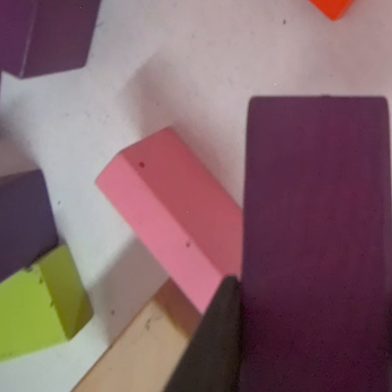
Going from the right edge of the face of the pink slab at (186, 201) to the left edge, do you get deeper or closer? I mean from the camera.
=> Closer.
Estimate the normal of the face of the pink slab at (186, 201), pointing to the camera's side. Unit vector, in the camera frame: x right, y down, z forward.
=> [0.55, -0.54, -0.64]
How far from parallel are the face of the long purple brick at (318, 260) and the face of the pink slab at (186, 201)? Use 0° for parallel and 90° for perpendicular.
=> 63 deg.
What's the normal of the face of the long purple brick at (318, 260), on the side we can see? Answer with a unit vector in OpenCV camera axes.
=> [-0.26, 0.03, -0.97]
